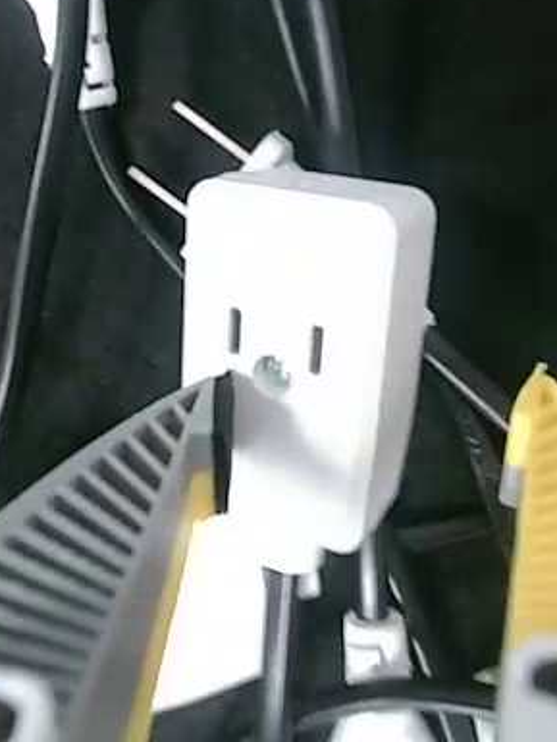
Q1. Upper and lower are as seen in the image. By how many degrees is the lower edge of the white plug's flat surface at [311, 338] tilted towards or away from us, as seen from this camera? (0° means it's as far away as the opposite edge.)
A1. 16° away from us

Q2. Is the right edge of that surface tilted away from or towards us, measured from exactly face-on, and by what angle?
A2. 26° towards us

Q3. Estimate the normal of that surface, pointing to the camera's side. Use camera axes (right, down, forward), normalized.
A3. x=-0.46, y=0.28, z=-0.84

